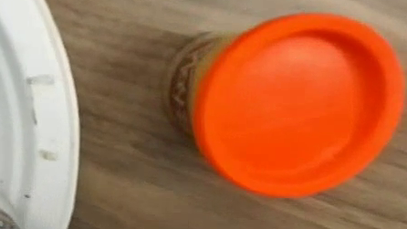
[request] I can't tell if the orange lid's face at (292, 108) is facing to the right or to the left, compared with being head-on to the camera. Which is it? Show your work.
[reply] Normal (right, down, forward): x=0.37, y=0.22, z=-0.90
Result: To the right
